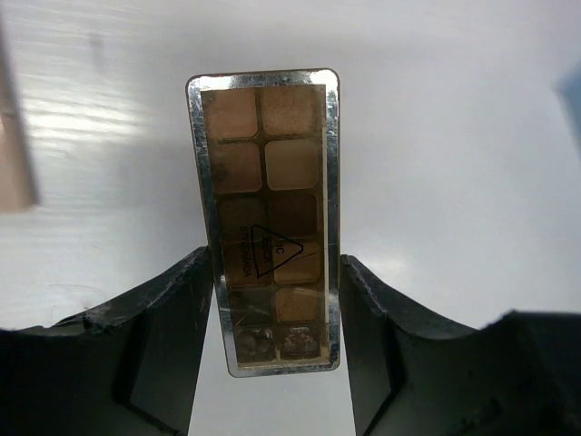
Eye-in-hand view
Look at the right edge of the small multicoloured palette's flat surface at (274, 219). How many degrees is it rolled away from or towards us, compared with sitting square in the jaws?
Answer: 4° away from us
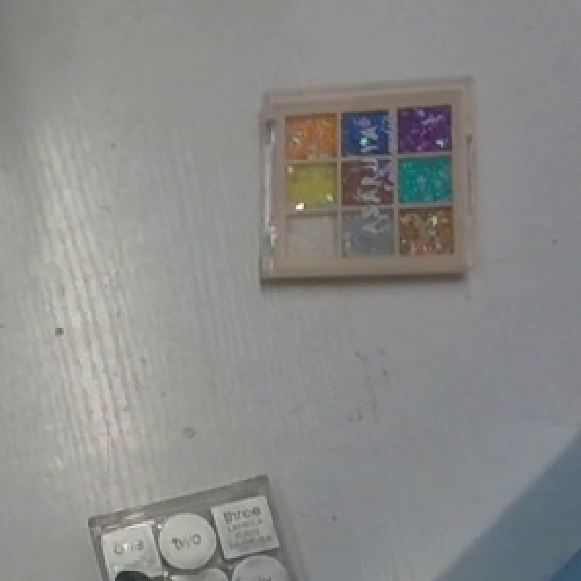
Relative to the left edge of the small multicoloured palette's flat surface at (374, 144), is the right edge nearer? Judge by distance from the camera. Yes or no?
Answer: No
